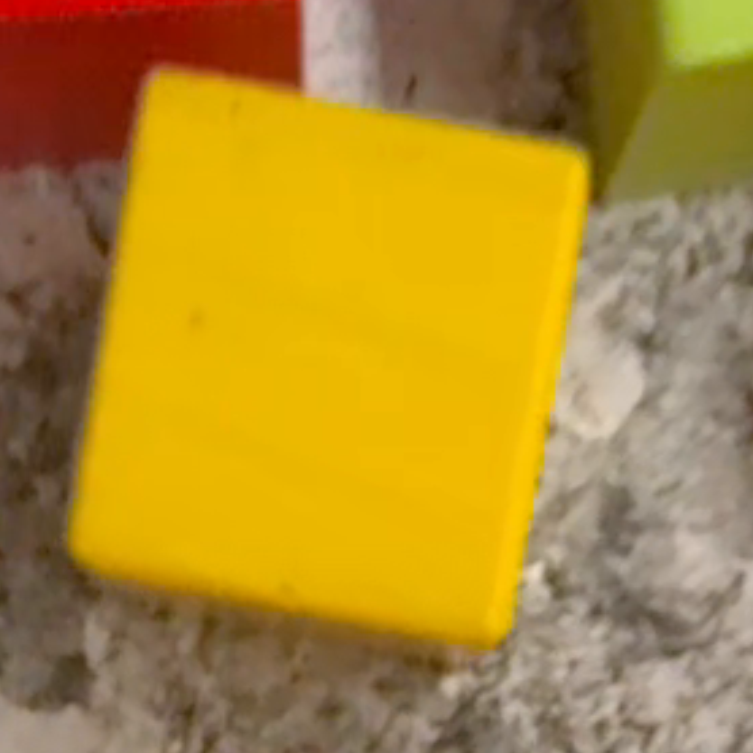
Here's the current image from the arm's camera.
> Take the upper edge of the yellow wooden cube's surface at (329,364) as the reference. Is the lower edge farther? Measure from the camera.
no
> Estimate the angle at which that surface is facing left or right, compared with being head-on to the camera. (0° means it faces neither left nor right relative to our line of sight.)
3 deg right
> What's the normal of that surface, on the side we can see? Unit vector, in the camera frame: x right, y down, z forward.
(0.08, -0.17, -0.98)
